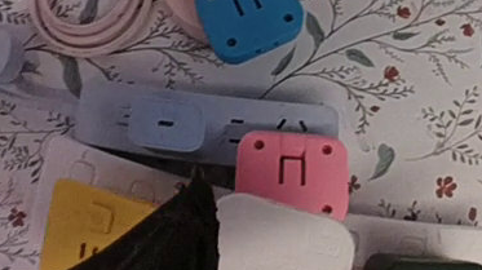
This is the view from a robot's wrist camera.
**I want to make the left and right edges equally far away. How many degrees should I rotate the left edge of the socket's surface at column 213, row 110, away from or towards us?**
turn it towards us by 7 deg

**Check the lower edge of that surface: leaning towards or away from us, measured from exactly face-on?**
towards us

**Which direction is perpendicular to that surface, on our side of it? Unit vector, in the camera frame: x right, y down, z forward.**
(-0.06, -0.18, -0.98)

